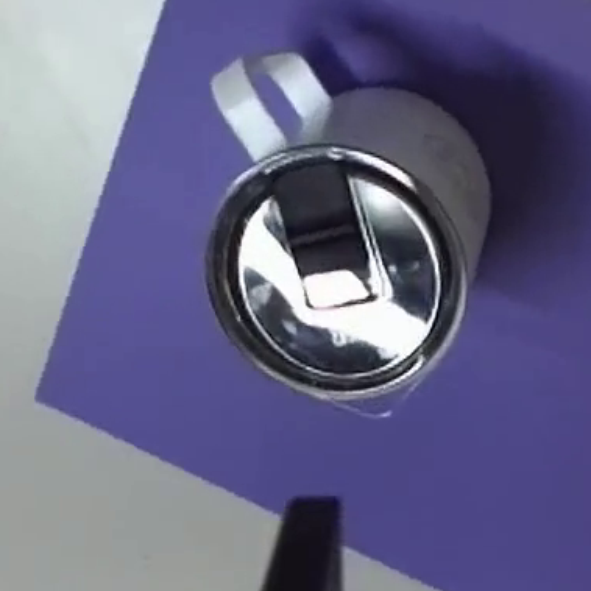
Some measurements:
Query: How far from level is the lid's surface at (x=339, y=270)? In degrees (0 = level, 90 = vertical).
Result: 5°
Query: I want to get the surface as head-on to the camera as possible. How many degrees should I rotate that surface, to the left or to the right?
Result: turn it right by 14°
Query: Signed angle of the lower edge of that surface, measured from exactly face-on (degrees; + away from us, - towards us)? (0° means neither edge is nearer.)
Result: 16
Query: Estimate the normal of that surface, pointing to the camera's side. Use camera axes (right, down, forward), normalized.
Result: x=-0.27, y=0.28, z=-0.92
